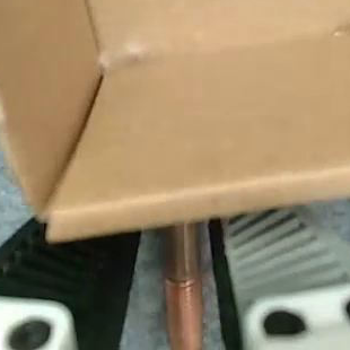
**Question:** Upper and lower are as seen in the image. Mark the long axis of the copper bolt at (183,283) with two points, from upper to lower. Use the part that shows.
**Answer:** (183,223) and (184,349)

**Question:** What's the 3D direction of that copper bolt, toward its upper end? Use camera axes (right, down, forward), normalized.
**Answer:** [-0.02, -0.81, -0.58]

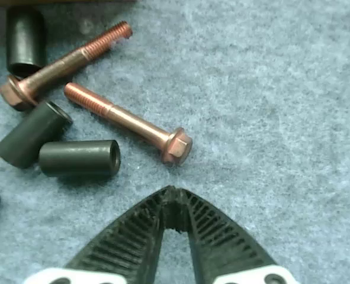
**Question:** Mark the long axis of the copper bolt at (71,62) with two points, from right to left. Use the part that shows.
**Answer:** (129,26) and (6,101)

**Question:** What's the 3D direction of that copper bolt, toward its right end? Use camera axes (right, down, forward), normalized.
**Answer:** [0.79, -0.59, 0.16]

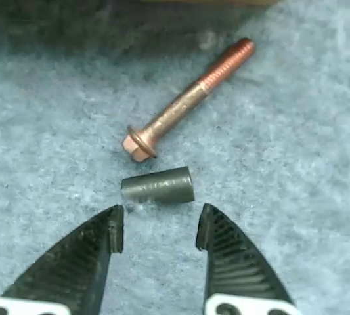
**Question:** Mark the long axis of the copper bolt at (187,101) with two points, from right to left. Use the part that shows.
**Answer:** (252,41) and (129,154)

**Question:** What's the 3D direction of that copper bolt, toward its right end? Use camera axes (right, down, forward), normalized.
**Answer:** [0.74, -0.67, -0.05]

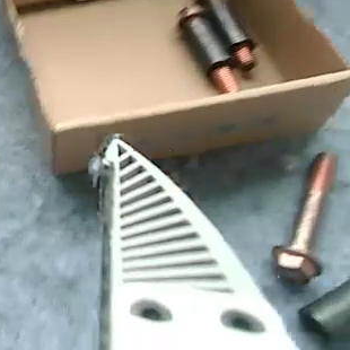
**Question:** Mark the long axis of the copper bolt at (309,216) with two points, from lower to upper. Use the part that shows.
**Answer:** (291,281) and (327,152)

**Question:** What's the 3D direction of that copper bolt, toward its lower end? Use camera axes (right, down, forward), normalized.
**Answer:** [-0.36, 0.72, -0.60]

